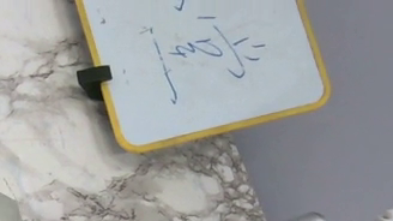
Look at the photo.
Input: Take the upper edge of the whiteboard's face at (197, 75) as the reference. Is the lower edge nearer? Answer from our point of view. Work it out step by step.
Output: Normal (right, down, forward): [0.29, -0.45, -0.84]
Result: Yes
